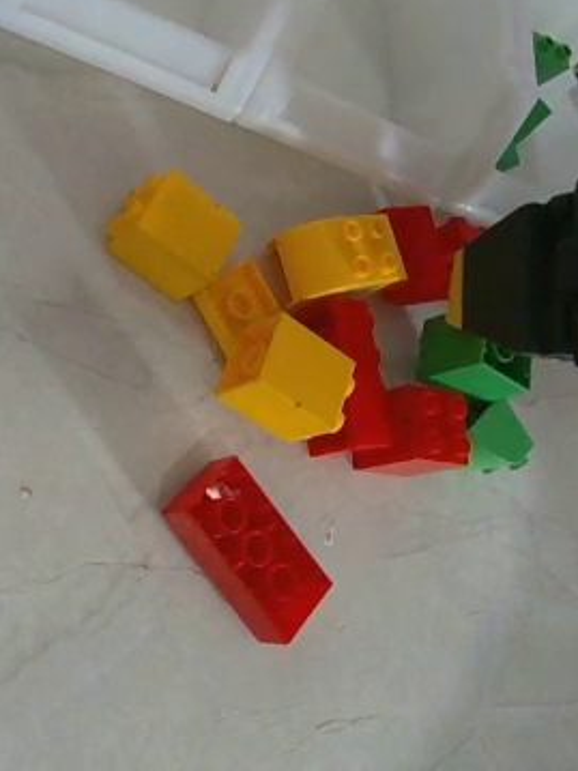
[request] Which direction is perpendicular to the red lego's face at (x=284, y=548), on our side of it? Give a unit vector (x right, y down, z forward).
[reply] x=0.53, y=-0.21, z=-0.82
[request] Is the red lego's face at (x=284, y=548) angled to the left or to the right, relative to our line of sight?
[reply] right
